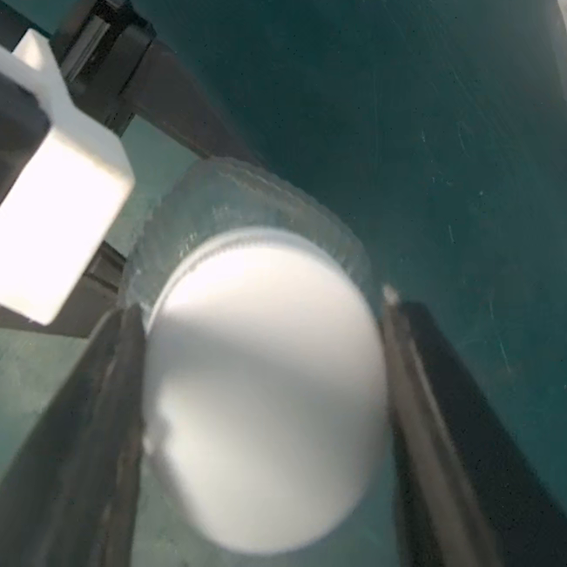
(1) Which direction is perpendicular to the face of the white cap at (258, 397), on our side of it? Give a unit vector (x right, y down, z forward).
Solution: [0.10, 0.35, -0.93]
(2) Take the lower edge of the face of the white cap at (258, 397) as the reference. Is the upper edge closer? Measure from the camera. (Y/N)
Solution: Y
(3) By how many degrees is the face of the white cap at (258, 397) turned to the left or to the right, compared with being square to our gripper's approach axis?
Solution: Right by 3°
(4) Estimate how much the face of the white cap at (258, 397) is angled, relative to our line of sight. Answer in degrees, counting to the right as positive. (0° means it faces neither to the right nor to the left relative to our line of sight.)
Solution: 4
